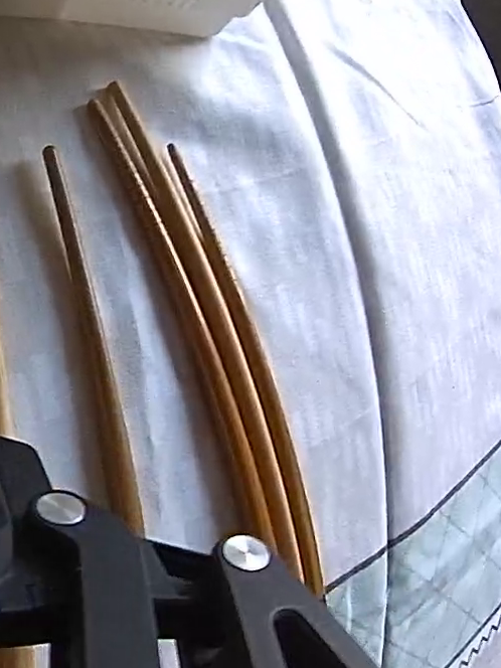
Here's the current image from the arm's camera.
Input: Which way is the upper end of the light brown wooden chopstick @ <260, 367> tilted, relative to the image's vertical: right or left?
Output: Left.
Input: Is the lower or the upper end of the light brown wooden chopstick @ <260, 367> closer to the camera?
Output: The upper end.
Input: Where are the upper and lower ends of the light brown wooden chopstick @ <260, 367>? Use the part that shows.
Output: <167, 146> and <318, 596>
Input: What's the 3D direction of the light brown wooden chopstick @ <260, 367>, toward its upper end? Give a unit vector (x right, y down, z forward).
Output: x=-0.38, y=-0.92, z=-0.10
